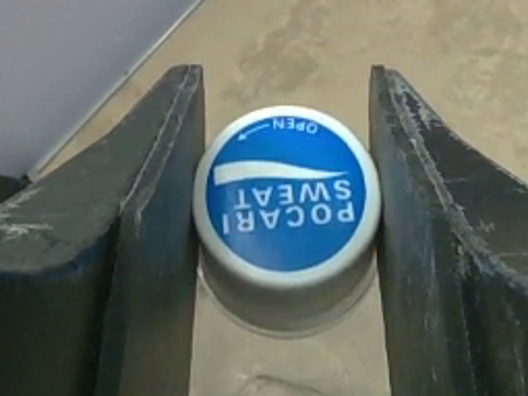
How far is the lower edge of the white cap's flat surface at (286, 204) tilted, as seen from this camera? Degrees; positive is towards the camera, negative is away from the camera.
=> 20
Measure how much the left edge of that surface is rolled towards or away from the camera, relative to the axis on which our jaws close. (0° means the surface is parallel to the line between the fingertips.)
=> 1 deg towards the camera
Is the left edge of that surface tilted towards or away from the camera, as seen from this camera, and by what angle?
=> 0 deg
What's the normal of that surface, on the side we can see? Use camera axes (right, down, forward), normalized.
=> x=-0.03, y=-0.35, z=-0.94
